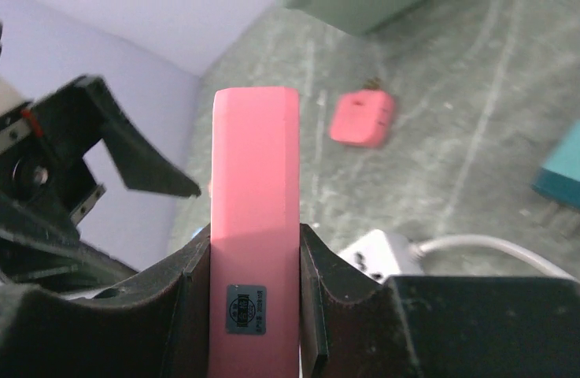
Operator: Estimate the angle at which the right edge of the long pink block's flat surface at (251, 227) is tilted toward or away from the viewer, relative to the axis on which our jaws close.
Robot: 2° toward the viewer
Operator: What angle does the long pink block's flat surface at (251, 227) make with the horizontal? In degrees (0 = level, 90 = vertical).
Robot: 54°
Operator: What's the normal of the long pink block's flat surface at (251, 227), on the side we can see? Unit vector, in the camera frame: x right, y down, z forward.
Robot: [0.00, -0.12, -0.99]
